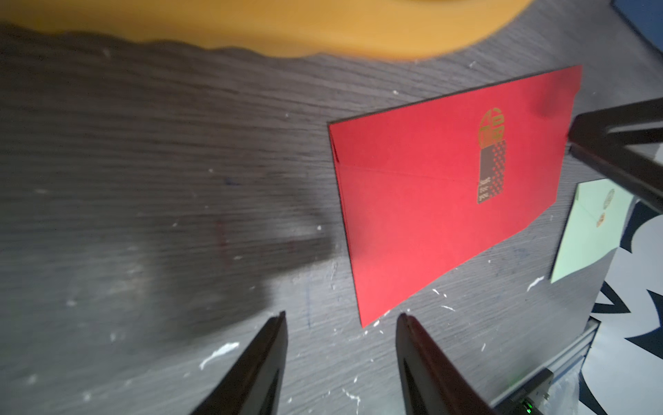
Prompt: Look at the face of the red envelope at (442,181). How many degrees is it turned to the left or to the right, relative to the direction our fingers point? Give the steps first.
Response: Normal (right, down, forward): (0.44, 0.29, -0.85)
Fingers: (0.02, -0.48, 0.88)
Result: Right by 27 degrees

